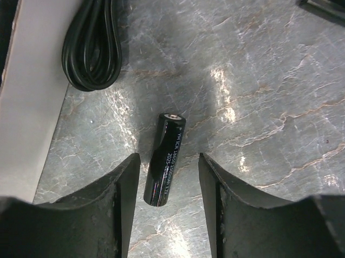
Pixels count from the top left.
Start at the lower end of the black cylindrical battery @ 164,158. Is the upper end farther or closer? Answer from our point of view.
closer
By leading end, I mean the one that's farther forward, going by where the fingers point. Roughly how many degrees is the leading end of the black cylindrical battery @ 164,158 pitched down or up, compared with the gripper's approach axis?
up by 57 degrees
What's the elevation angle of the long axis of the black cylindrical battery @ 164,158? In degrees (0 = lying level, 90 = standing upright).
2 degrees
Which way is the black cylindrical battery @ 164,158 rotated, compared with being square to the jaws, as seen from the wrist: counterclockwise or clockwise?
clockwise
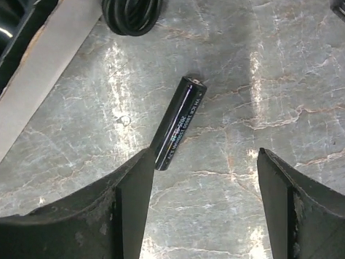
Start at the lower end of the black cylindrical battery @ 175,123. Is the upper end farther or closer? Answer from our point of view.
closer
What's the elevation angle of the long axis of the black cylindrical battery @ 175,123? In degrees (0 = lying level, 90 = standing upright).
1 degree
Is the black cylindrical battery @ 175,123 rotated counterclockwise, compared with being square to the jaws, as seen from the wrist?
no
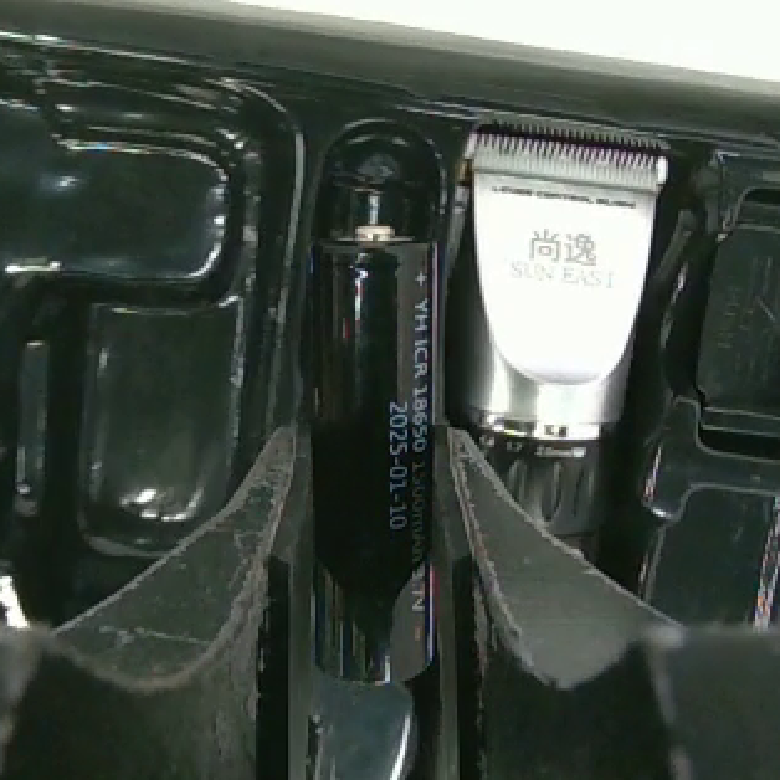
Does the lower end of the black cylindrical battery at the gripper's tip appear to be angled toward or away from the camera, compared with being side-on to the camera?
away from the camera
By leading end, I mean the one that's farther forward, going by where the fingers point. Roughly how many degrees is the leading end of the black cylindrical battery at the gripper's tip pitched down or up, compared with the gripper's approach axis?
up by 52 degrees
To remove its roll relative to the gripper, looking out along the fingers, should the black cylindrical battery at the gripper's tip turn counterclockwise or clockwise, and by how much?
turn it counterclockwise by 2 degrees
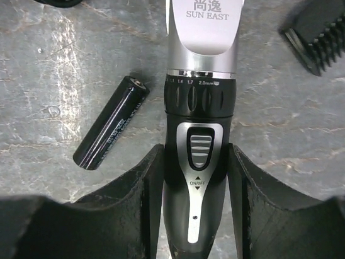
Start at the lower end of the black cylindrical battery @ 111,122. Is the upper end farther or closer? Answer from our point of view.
closer
